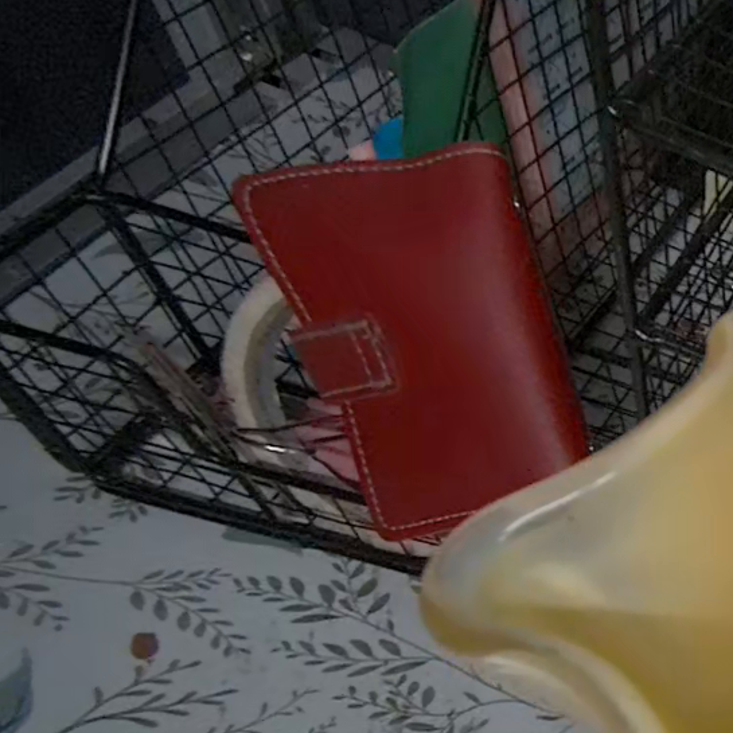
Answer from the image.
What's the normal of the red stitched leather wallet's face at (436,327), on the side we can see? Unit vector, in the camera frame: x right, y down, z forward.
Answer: x=-0.60, y=0.04, z=-0.80
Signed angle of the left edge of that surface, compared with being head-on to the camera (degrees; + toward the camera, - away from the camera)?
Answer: -34
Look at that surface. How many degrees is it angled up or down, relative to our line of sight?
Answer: 0°
